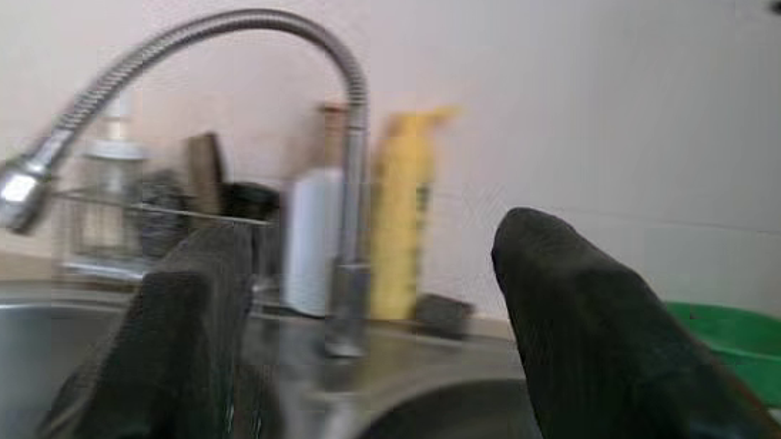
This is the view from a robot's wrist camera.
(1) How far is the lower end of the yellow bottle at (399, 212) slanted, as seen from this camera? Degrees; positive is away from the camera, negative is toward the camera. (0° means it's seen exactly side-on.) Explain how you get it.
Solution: Ends: lower (389, 320); upper (408, 104)
Axis, upper to lower (right, down, forward): x=-0.09, y=0.99, z=0.10
Result: 5
